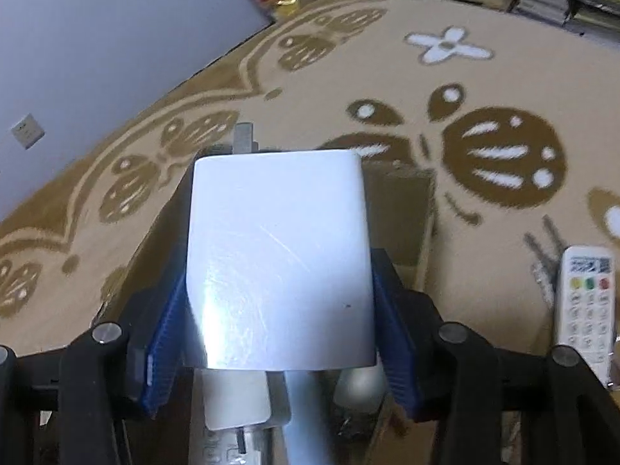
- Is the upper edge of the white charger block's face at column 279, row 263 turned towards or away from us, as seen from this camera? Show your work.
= Normal (right, down, forward): [0.05, -0.27, -0.96]
Result: Away from us.
